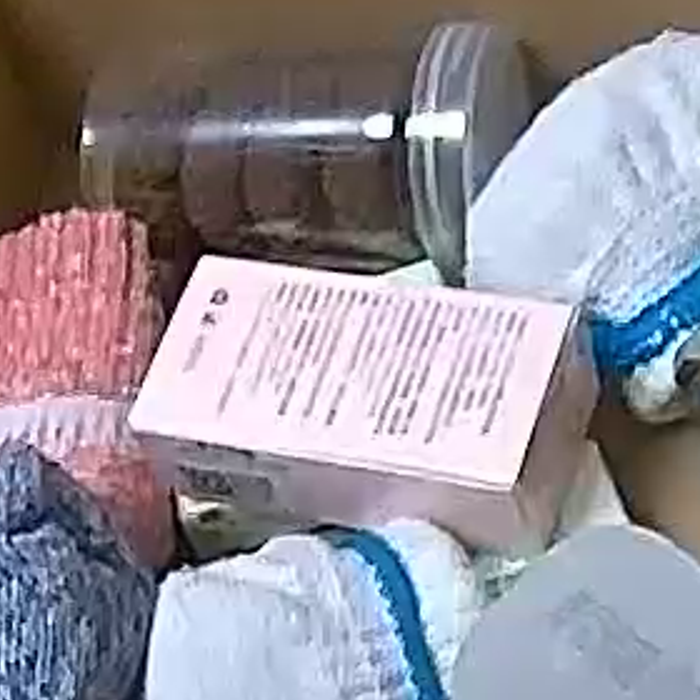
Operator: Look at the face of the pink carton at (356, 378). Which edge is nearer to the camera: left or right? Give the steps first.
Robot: Normal (right, down, forward): (-0.28, -0.54, -0.79)
Result: right
